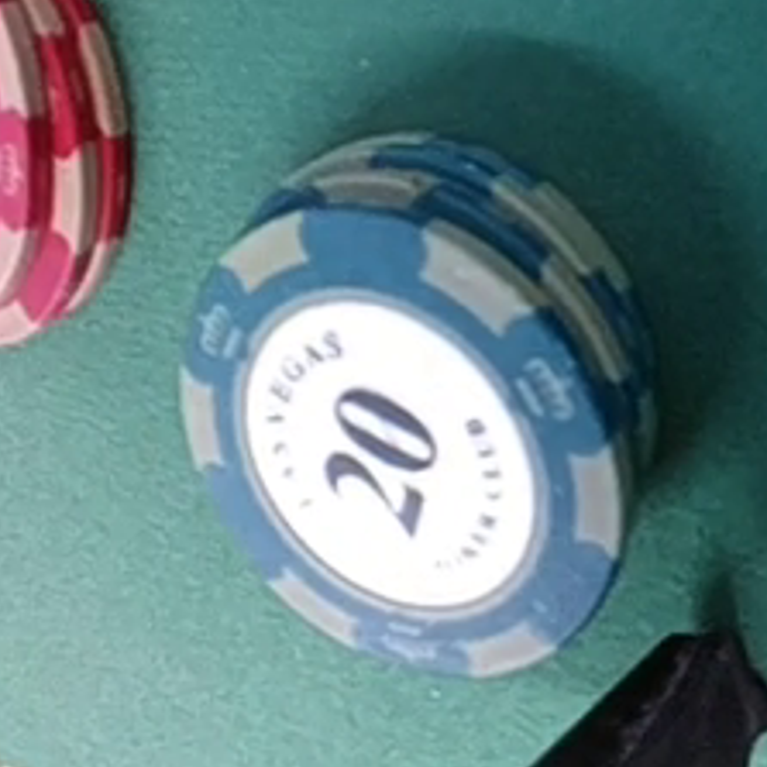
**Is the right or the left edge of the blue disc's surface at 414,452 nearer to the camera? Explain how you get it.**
Normal (right, down, forward): x=-0.48, y=0.37, z=-0.79
Result: the right edge

